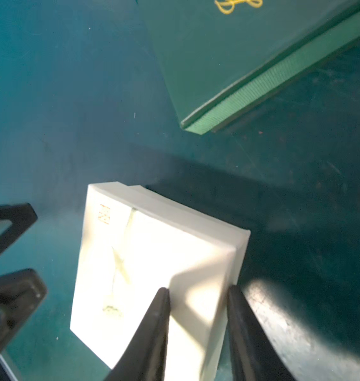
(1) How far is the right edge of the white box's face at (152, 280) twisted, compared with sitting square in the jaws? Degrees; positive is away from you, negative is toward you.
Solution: -25
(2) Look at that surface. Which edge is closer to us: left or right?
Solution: right
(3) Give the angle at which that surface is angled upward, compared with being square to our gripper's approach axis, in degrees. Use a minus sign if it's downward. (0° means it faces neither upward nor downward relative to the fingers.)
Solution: 24
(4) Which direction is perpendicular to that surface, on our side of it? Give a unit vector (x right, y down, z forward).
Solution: (-0.48, 0.07, -0.87)
